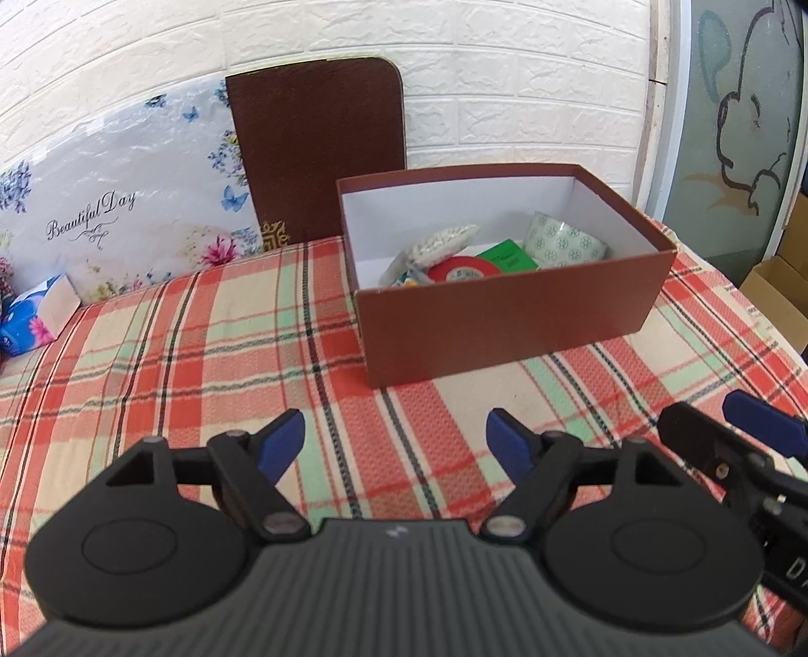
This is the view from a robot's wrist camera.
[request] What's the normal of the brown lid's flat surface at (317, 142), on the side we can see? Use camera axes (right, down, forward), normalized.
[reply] x=0.27, y=0.60, z=-0.76
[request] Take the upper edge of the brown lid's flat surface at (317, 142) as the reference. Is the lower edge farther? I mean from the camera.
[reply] yes
